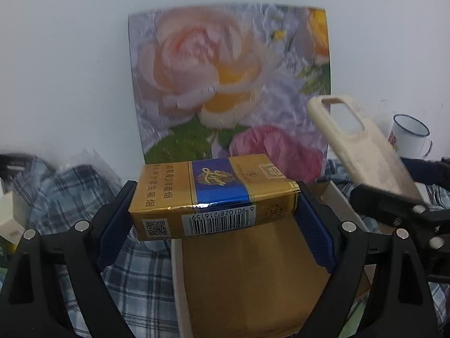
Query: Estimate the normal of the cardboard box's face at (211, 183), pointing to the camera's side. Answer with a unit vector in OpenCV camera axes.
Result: x=0.00, y=-0.87, z=-0.49
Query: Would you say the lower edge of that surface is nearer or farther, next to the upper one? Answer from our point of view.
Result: Nearer
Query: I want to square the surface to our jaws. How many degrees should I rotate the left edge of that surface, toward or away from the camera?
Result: Turn it 2 deg toward the camera
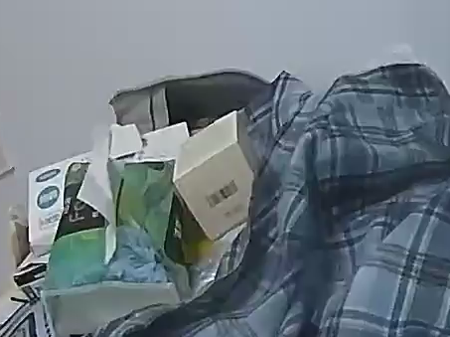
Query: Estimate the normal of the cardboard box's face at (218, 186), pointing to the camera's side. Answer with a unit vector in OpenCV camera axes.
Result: x=-0.14, y=0.23, z=-0.96
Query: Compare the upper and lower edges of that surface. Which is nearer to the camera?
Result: The upper edge
